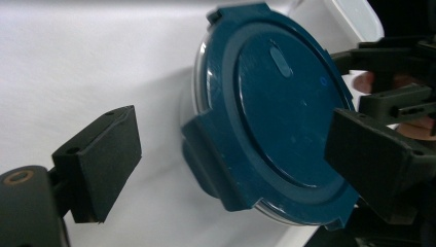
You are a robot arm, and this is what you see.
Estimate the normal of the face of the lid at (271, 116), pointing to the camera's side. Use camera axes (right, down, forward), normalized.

(0.52, -0.28, -0.81)

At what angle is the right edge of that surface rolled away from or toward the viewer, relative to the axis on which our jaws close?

Away by 31°.

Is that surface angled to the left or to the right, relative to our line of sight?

Right.

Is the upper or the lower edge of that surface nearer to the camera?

Lower.

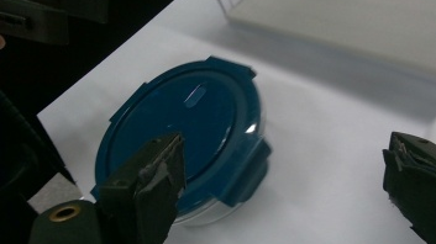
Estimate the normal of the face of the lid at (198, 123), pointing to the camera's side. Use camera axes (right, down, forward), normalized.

(-0.46, -0.54, -0.71)

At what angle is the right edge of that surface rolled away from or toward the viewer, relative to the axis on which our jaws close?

Toward by 20°.

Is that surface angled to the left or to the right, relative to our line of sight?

Left.

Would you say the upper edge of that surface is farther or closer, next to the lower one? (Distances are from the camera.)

Farther.

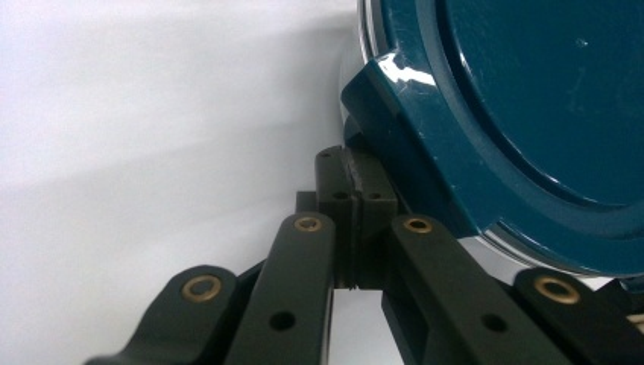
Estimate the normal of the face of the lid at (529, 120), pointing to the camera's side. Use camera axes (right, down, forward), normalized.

(0.22, -0.12, -0.97)

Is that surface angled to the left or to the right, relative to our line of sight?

Right.

